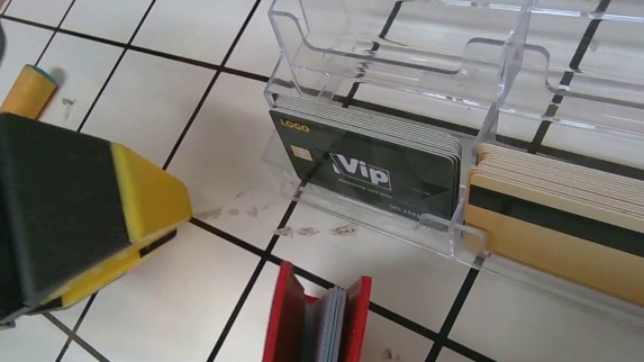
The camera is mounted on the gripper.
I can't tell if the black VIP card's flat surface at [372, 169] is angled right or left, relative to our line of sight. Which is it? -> left
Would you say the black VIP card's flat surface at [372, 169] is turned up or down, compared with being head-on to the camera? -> down
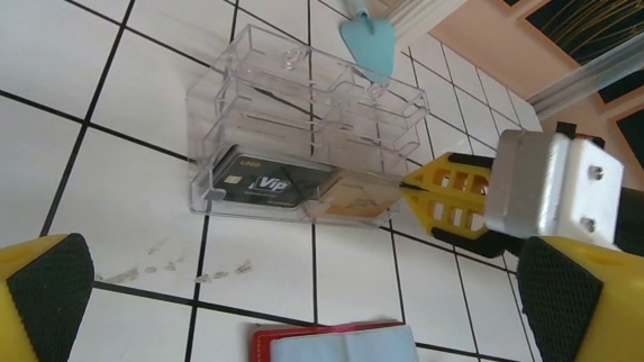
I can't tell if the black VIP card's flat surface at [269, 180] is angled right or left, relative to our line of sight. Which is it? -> right
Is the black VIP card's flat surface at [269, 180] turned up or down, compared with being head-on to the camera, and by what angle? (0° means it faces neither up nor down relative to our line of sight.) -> down by 57 degrees
